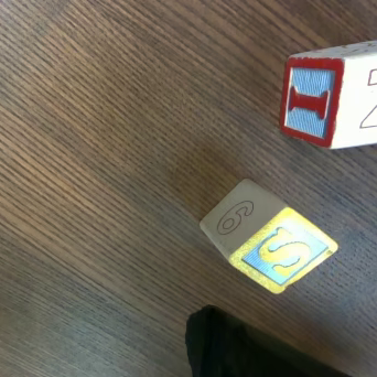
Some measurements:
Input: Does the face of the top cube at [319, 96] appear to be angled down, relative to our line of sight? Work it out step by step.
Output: Normal (right, down, forward): x=-0.94, y=0.15, z=-0.31
Result: Yes
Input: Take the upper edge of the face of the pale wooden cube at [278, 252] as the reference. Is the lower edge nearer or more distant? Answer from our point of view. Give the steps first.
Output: Normal (right, down, forward): x=0.26, y=0.39, z=-0.89
Result: More distant
